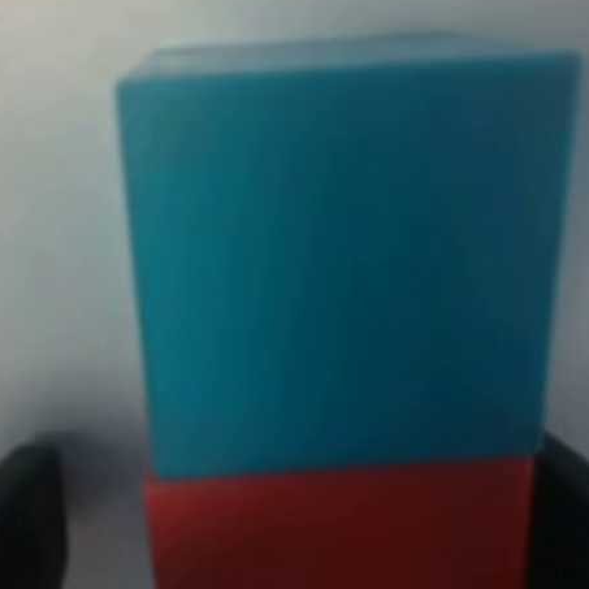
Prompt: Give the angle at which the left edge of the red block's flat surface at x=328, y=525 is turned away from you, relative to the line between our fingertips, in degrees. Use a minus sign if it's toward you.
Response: 0

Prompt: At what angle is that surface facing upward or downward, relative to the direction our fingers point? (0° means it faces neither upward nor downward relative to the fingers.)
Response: 0°.

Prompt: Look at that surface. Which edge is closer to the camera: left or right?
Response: Left.

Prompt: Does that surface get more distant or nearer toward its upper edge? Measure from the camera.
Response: Nearer.

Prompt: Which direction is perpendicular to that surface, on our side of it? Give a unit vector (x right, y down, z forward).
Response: x=0.09, y=0.41, z=-0.91

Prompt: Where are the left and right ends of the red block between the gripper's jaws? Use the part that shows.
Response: x=145, y=532 and x=541, y=525

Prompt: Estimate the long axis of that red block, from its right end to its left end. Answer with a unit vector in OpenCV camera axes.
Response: x=-0.99, y=0.01, z=-0.11

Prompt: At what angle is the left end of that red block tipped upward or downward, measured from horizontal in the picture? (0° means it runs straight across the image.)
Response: 1° down.

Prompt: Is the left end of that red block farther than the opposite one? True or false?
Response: False.

